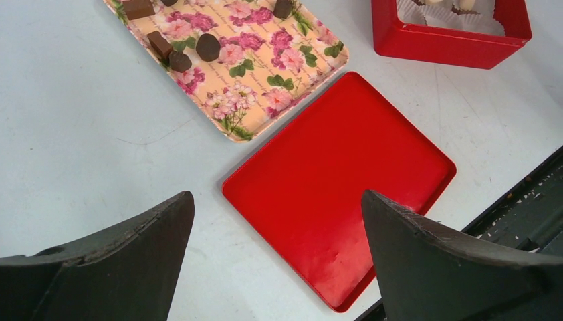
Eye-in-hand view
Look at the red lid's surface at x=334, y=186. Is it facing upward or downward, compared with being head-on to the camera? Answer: Up.
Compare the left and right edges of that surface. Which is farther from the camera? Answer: Right.
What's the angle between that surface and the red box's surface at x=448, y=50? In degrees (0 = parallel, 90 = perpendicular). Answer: 90°.
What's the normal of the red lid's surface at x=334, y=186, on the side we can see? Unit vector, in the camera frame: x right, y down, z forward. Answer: x=0.13, y=-0.26, z=-0.96
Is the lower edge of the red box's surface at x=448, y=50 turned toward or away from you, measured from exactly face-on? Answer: Away.
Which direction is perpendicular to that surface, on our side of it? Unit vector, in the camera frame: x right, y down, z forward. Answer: x=-0.04, y=0.96, z=-0.28
